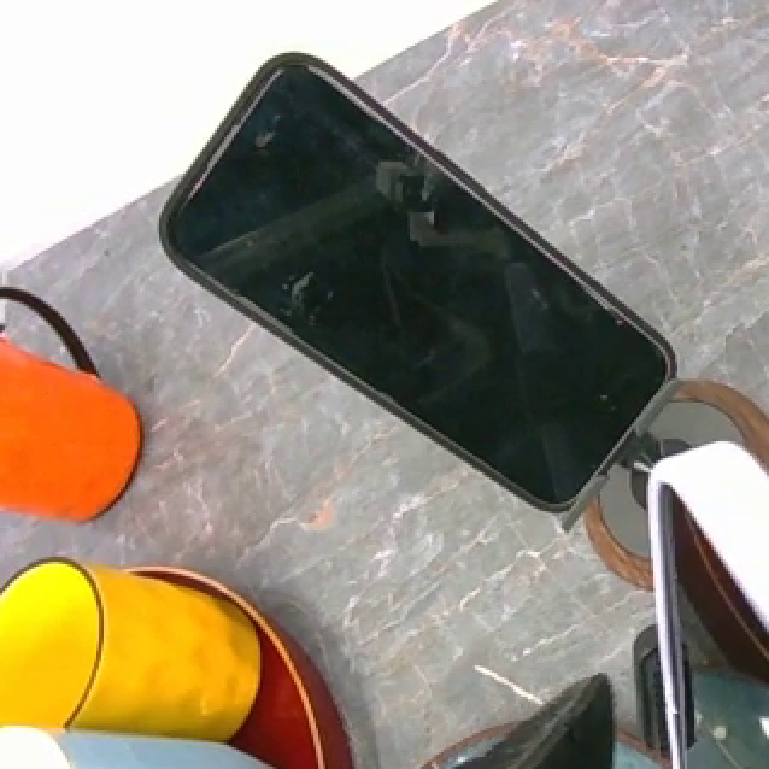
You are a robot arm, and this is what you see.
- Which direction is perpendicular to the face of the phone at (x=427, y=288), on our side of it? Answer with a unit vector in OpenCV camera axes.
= (-0.08, 0.19, -0.98)
